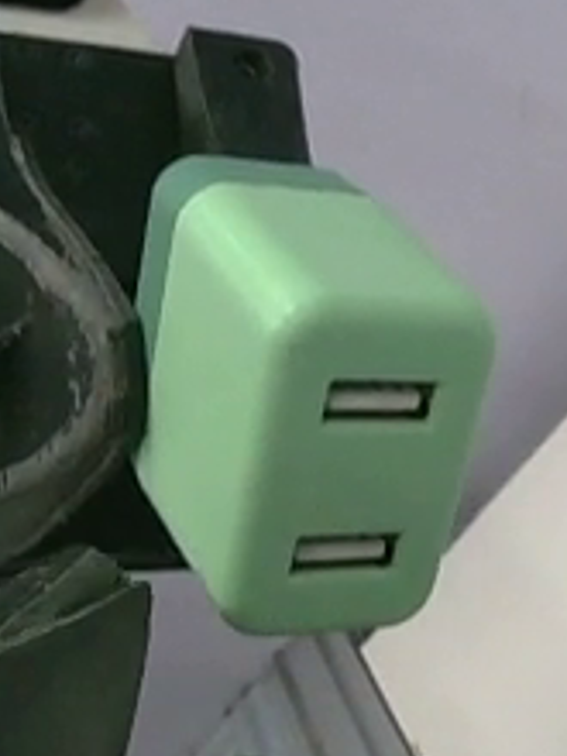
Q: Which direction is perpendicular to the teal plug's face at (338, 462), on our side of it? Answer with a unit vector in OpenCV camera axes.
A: [0.29, 0.43, -0.85]
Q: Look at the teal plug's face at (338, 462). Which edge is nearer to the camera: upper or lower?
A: upper
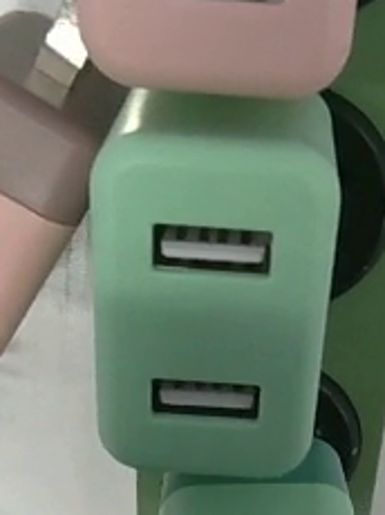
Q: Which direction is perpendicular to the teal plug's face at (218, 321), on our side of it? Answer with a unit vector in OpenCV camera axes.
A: [-0.07, 0.37, -0.93]
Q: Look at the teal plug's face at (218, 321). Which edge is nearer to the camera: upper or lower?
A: upper
